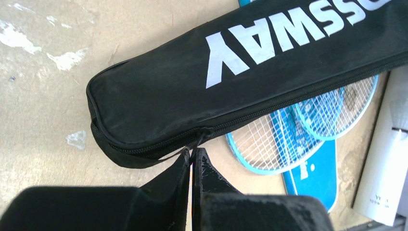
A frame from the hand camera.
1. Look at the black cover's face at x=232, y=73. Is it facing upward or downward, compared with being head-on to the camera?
up
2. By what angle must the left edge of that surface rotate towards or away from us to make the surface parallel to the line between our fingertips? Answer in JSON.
{"turn": "away", "degrees": 4}
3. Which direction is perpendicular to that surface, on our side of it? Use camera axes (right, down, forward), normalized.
[0.06, -0.47, -0.88]
